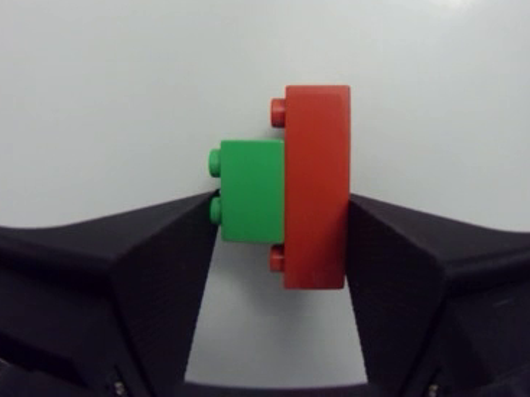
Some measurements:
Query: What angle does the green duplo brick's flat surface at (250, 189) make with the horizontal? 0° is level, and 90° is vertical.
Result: 4 degrees.
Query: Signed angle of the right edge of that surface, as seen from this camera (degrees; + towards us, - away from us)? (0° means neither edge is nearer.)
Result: 9
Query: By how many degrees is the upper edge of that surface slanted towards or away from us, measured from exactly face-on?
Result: Towards by 5 degrees.
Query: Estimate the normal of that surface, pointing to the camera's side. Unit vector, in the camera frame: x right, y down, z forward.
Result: [-0.11, 0.11, -0.99]
